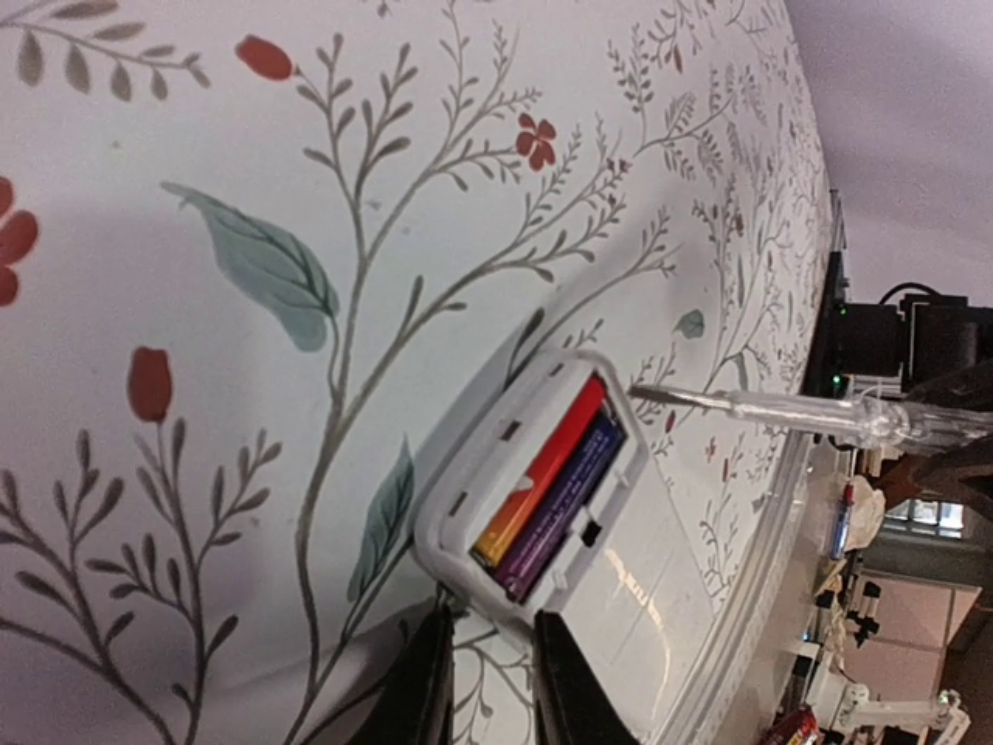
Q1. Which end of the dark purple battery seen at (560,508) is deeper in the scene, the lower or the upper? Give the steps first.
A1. Ends: lower (504,595); upper (612,419)
Axis, upper to lower (right, down, forward): x=-0.54, y=0.70, z=-0.48
Result: the upper end

